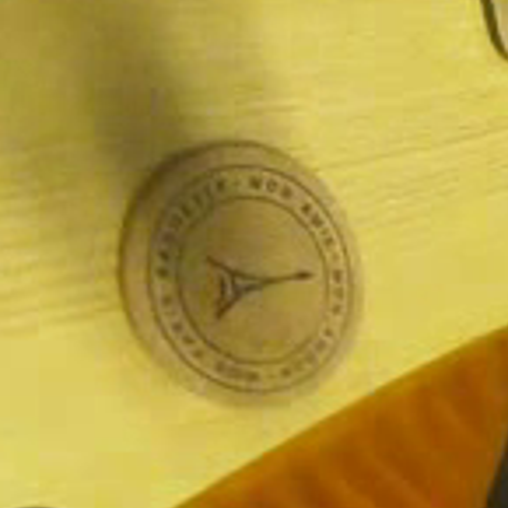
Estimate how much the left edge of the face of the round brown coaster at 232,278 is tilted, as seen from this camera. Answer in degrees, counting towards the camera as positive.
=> 35
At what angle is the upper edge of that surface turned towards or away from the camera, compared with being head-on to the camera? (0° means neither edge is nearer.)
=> 4 degrees towards.
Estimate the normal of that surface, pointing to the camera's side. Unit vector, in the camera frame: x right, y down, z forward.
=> (0.58, 0.04, -0.81)
